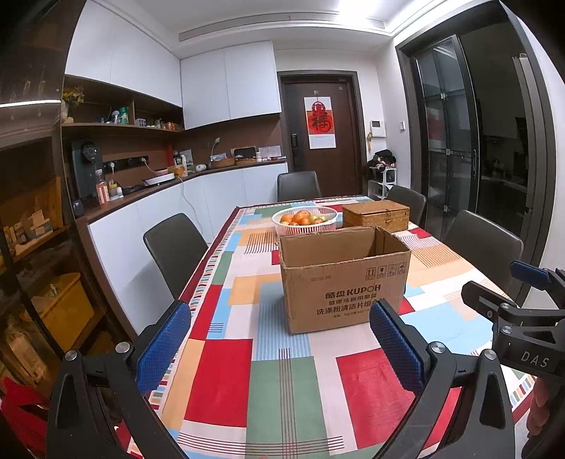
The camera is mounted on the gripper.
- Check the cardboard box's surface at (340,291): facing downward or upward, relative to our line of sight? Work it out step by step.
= Normal (right, down, forward): (0.04, 0.34, -0.94)
Result: Down.
